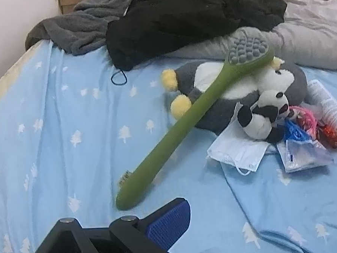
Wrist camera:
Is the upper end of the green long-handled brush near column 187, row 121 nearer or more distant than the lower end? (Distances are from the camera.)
more distant

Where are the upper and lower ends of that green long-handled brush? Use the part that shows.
column 263, row 40 and column 118, row 208

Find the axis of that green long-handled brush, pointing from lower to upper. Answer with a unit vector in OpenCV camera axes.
x=0.63, y=-0.70, z=0.32

